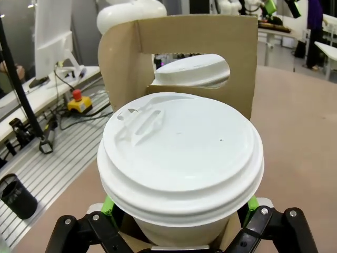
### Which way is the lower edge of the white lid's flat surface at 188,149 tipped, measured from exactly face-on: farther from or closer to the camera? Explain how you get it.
Normal (right, down, forward): [-0.07, -0.75, -0.65]
Result: Closer.

